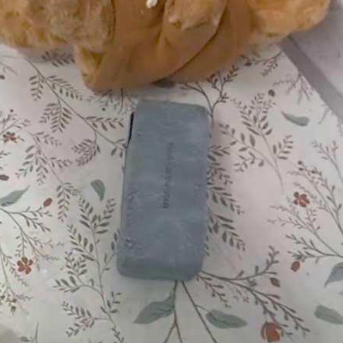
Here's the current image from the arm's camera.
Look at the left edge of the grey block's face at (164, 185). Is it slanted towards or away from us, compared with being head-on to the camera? towards
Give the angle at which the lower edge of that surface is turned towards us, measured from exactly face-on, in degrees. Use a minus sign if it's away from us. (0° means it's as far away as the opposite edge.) 39
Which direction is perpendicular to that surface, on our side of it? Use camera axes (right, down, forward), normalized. [0.14, -0.64, -0.75]
